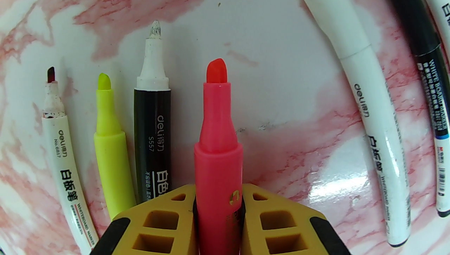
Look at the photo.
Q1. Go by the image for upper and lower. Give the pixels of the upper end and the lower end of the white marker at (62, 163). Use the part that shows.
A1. (51, 66) and (93, 253)

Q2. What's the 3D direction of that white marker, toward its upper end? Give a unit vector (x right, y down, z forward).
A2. x=-0.08, y=-0.98, z=-0.18

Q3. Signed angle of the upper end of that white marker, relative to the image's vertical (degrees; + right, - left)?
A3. -13

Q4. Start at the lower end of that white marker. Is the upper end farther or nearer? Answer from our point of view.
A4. Nearer

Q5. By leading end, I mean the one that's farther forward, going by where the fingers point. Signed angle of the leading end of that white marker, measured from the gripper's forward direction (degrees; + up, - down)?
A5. 61

